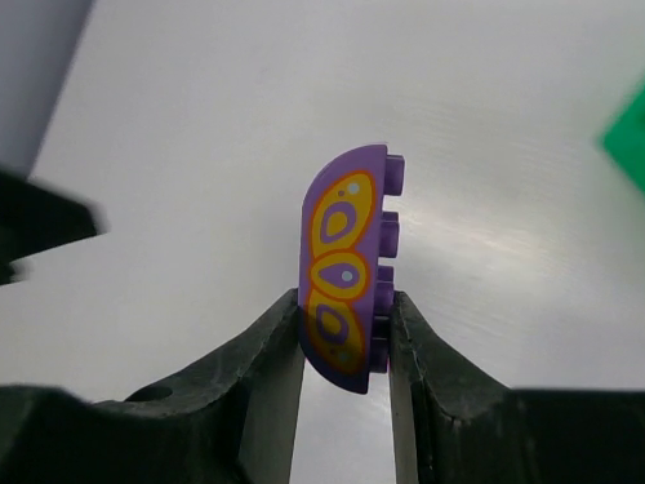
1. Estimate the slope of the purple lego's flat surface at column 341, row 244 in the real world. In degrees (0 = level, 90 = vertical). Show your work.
Normal (right, down, forward): (-0.38, 0.07, -0.92)
Up: (-0.51, -0.16, -0.84)
Result: 16°
